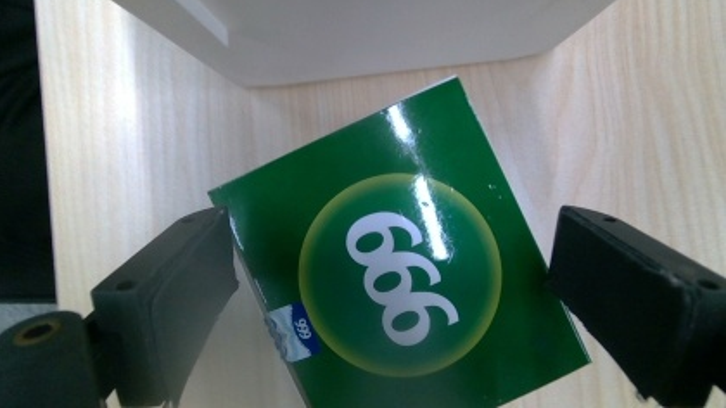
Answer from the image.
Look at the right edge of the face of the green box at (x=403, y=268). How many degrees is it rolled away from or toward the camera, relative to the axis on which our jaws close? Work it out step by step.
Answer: Normal (right, down, forward): [-0.03, 0.01, -1.00]
Line between the fingertips: [1.00, 0.01, 0.02]
Result: Toward by 3°
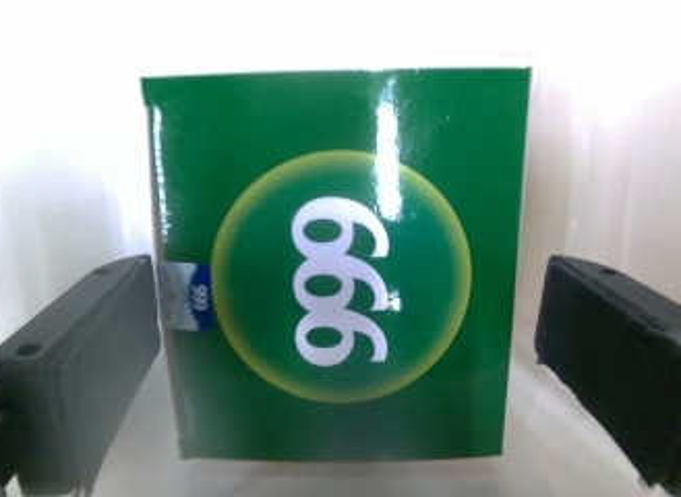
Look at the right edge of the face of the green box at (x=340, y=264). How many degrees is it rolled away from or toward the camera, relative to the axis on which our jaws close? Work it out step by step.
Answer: Normal (right, down, forward): [0.03, 0.18, -0.98]
Line between the fingertips: [1.00, 0.01, 0.08]
Result: Toward by 3°
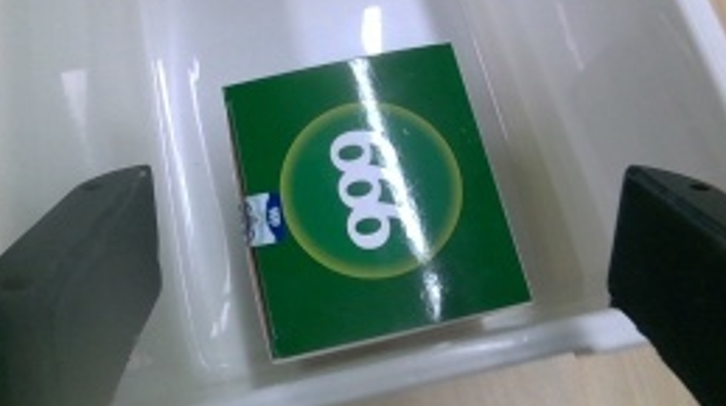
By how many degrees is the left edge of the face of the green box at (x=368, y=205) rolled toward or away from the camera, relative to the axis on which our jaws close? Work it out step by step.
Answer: Normal (right, down, forward): [0.01, -0.24, -0.97]
Line between the fingertips: [1.00, 0.00, 0.06]
Result: Away by 3°
